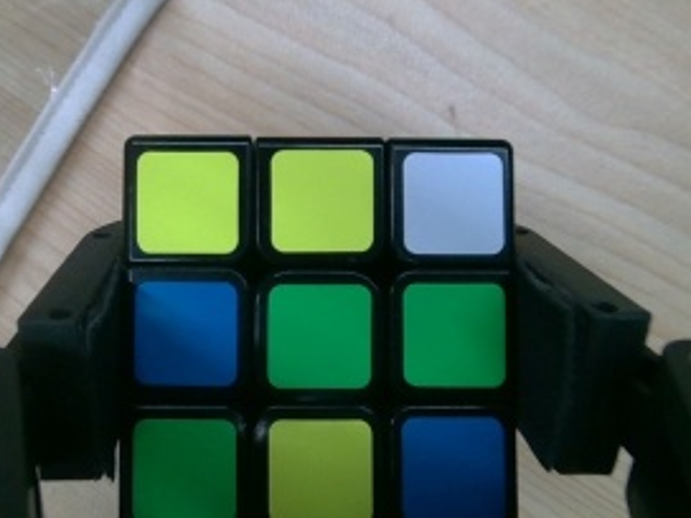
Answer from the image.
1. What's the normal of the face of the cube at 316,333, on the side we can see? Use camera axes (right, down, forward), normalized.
(0.16, 0.03, -0.99)
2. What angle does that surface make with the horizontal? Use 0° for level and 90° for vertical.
1 degree
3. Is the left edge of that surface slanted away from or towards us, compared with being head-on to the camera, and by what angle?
towards by 6 degrees
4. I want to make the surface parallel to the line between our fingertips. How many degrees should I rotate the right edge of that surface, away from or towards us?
turn it away from us by 1 degree
